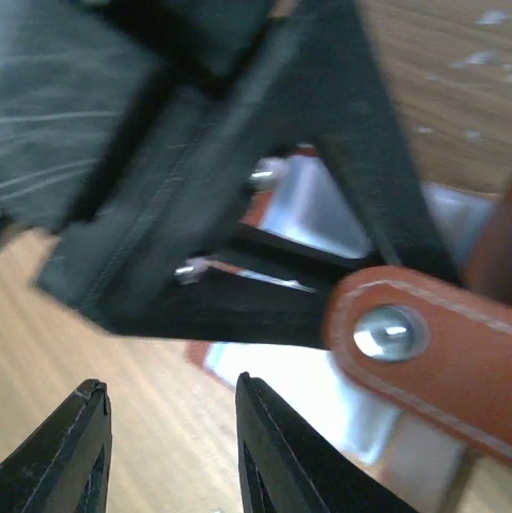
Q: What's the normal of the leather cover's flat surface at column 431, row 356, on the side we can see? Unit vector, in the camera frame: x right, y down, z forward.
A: (-0.43, -0.12, -0.90)
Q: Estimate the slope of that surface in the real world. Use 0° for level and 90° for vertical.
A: 6°
